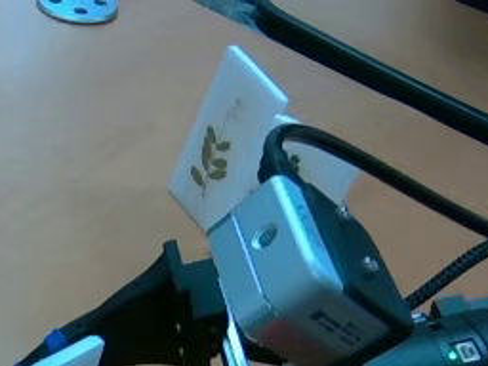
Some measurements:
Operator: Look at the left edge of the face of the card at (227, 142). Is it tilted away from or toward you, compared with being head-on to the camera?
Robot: Away
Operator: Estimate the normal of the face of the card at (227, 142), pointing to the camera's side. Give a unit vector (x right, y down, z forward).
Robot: [-0.75, -0.01, -0.66]
